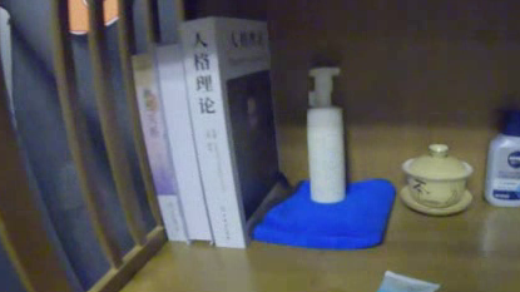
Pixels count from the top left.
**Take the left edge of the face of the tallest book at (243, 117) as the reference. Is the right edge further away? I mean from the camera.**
Yes

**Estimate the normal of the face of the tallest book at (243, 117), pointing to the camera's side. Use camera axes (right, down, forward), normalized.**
x=0.94, y=-0.02, z=-0.33

